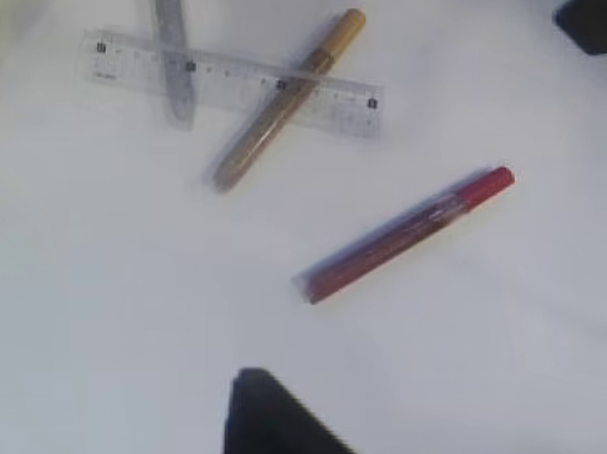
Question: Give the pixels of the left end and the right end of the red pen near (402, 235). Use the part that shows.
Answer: (303, 294) and (510, 171)

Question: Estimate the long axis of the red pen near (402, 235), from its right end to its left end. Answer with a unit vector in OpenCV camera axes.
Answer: [-0.81, 0.50, -0.32]

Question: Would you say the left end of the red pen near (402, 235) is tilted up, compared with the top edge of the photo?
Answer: no

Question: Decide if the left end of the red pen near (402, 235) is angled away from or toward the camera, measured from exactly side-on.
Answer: toward

